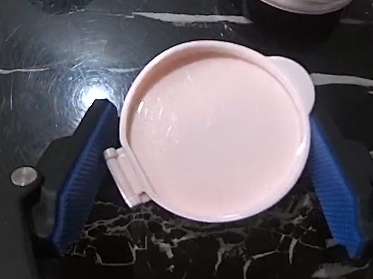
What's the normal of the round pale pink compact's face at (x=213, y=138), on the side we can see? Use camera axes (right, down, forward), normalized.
[-0.05, -0.29, -0.95]

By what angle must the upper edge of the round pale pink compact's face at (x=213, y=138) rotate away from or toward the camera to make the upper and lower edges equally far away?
Turn it toward the camera by 17 deg

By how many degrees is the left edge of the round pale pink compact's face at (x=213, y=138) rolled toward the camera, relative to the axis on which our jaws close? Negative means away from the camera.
-1

